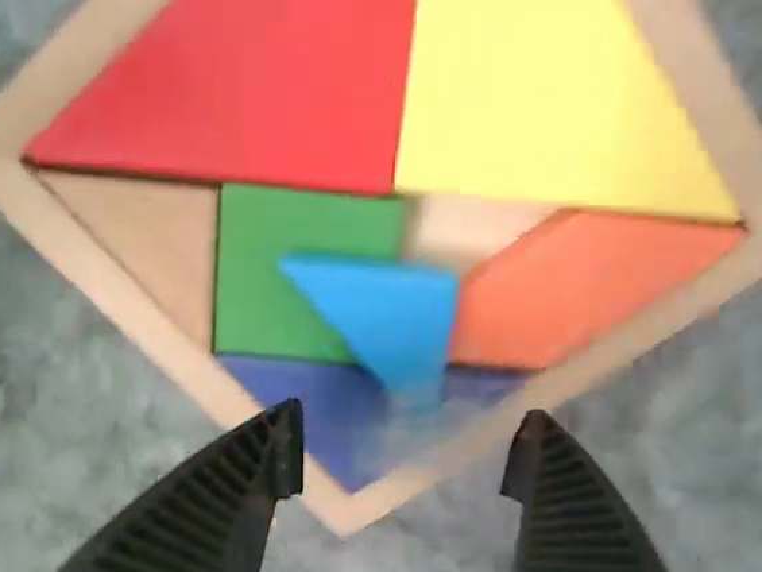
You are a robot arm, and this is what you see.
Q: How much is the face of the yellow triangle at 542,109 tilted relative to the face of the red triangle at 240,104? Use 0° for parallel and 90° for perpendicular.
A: 2°
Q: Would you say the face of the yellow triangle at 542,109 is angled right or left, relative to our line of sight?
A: right
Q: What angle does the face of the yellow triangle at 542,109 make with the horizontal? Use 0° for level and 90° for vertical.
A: 1°
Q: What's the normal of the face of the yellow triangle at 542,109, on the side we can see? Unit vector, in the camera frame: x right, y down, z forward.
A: x=0.10, y=0.37, z=-0.93
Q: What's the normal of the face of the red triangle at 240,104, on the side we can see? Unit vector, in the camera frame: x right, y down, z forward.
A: x=0.06, y=0.35, z=-0.93
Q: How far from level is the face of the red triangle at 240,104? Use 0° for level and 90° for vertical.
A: 1°
